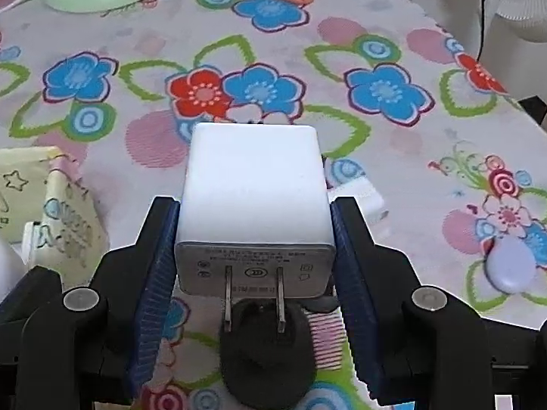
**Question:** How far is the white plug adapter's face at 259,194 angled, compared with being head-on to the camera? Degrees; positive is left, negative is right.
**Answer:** -2

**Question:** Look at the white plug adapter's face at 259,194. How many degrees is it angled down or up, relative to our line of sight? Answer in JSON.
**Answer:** {"direction": "up", "degrees": 40}

